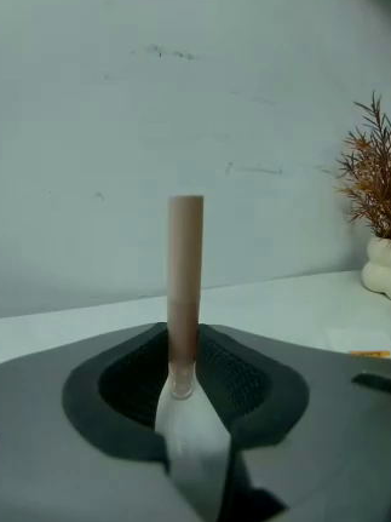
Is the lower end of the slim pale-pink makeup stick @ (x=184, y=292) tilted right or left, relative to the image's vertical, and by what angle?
Left by 1 degree.
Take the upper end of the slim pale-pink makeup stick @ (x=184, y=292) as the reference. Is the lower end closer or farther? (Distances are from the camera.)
Farther.
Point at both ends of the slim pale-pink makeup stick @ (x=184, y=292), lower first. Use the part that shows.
(x=181, y=398) and (x=186, y=196)
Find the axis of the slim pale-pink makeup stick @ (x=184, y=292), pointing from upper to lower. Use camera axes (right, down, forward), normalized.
[-0.03, 0.95, 0.30]
